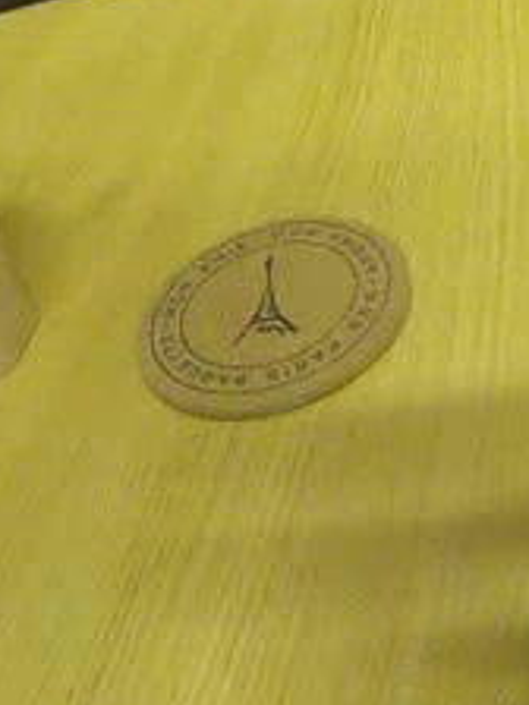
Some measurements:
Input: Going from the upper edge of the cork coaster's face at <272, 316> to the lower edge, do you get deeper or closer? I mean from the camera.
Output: Closer.
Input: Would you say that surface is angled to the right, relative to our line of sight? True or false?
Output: False.
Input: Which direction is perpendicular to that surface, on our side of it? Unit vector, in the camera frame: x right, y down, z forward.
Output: [-0.34, -0.67, -0.66]
